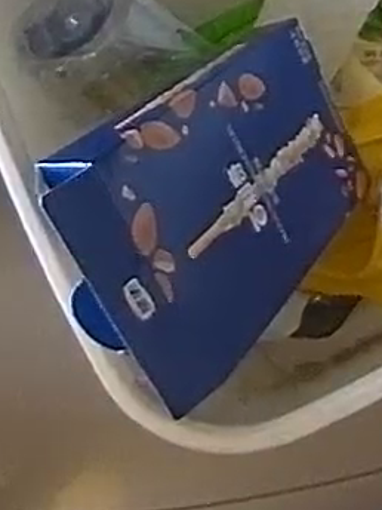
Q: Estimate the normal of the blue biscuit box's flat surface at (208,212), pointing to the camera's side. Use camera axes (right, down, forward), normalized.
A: (0.75, -0.15, -0.64)
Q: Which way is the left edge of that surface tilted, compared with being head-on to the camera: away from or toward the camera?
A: Toward.
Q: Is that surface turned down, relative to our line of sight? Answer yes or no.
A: No.
